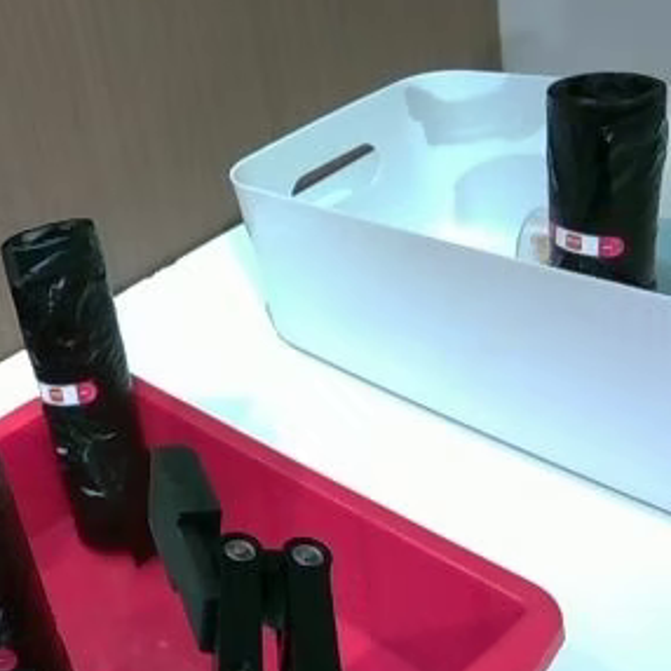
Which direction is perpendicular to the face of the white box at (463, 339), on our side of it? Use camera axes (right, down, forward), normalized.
(-0.67, 0.54, -0.51)

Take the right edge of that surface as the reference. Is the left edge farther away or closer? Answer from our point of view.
Farther away

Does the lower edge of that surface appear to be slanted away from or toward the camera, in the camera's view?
Away

